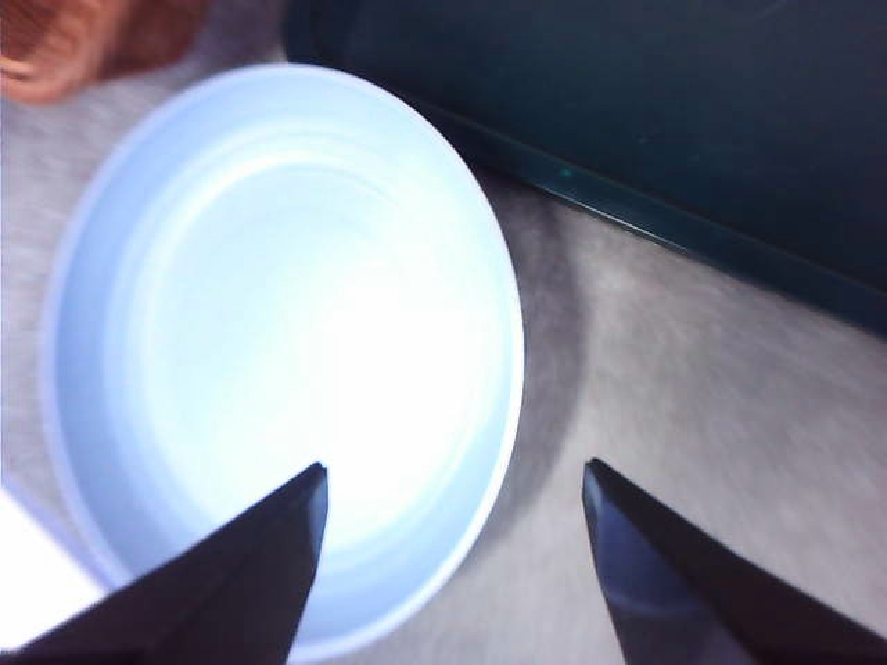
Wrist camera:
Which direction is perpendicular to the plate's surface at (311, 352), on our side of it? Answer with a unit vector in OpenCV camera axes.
x=-0.40, y=-0.03, z=-0.92

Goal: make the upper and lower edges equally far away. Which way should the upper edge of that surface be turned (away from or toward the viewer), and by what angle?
0 deg

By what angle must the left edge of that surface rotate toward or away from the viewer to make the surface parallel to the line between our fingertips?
turn it toward the viewer by 23 deg

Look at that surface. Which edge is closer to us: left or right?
right

